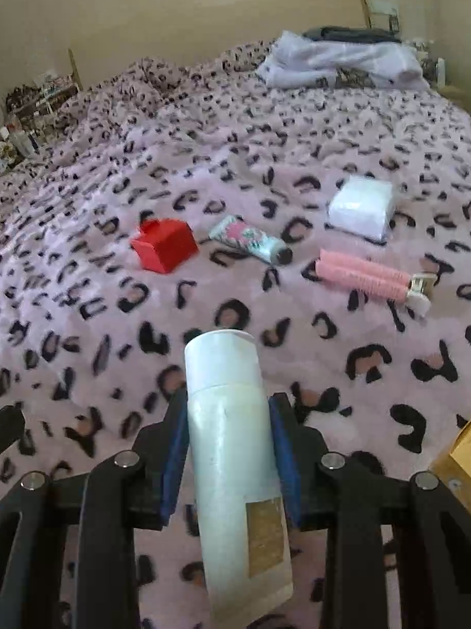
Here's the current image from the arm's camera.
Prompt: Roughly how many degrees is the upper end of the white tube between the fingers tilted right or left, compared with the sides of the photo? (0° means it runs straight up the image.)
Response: left by 5°

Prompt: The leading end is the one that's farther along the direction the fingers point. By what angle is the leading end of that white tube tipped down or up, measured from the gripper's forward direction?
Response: up by 52°

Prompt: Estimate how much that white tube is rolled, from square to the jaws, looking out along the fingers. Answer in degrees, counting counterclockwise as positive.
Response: 7

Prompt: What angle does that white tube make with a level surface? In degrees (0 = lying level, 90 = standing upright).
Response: 12°

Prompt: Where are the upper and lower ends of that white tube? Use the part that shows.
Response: (222, 329) and (250, 627)

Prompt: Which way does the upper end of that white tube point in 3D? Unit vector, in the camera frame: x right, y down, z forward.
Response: x=-0.10, y=-0.91, z=0.40

